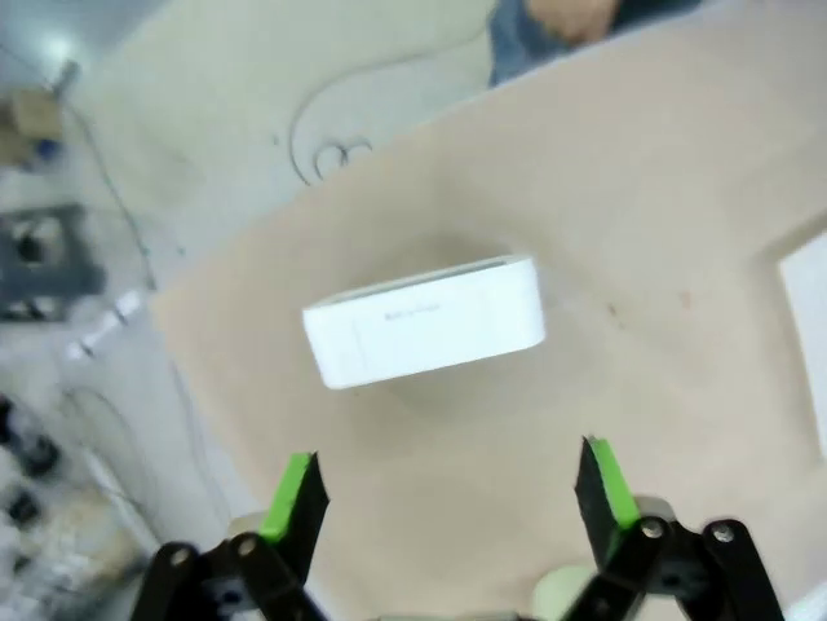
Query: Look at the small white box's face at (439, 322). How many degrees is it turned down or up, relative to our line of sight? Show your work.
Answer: Normal (right, down, forward): x=-0.08, y=0.17, z=-0.98
Result: 11 degrees down
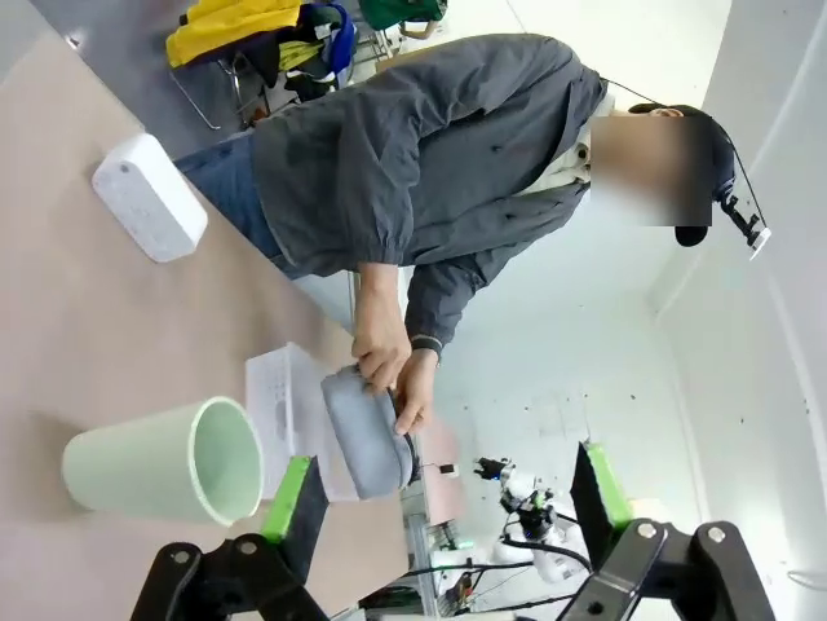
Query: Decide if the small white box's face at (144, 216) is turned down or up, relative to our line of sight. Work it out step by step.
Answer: Normal (right, down, forward): x=0.03, y=0.80, z=-0.61
Result: Down
